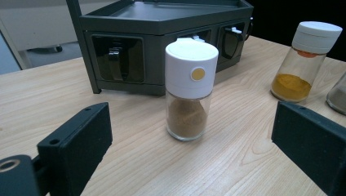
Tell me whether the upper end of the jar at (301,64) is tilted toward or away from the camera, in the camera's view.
Toward.

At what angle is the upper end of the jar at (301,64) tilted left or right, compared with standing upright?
2 degrees right.

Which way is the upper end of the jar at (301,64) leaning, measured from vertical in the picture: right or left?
Right.

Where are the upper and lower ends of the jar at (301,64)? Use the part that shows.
(323,22) and (283,100)

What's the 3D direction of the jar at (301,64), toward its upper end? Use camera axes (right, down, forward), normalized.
[0.06, -0.82, -0.57]

